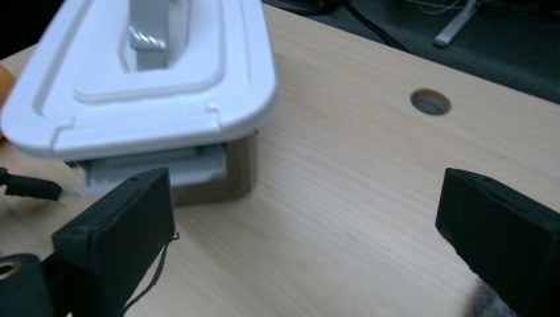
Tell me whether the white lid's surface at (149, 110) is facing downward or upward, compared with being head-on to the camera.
Upward
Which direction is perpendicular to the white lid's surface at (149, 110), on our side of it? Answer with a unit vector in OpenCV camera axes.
[-0.02, -0.56, -0.83]
